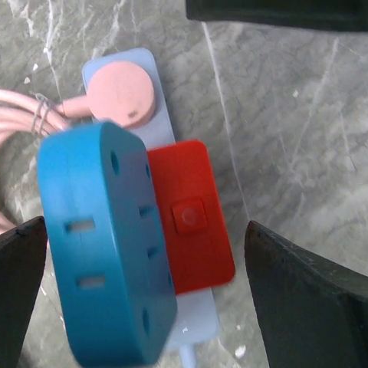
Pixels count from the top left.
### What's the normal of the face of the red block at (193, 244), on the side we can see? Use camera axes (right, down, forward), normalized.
(0.08, -0.09, -0.99)

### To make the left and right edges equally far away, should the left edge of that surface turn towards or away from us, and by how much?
Turn it away from us by 6°.

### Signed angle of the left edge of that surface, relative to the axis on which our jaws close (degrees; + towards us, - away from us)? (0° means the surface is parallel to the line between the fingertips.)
1

